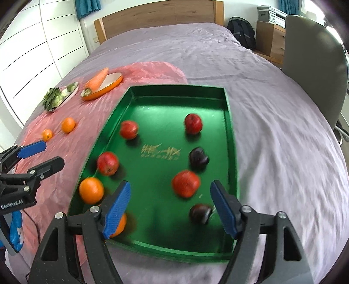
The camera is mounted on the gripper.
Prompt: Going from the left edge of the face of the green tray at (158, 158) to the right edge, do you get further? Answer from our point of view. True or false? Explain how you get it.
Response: Normal (right, down, forward): [-0.08, -0.60, -0.79]
Result: false

